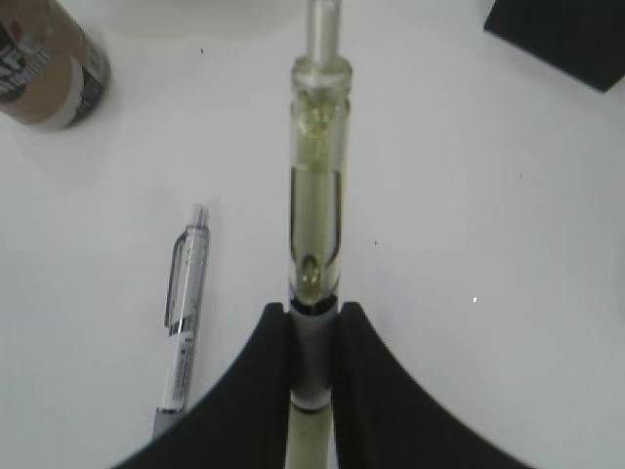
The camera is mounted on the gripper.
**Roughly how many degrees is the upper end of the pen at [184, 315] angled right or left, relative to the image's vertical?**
6 degrees right

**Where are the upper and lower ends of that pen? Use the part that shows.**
[196, 205] and [171, 438]

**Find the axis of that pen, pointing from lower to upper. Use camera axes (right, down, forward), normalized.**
[0.05, -0.98, 0.19]

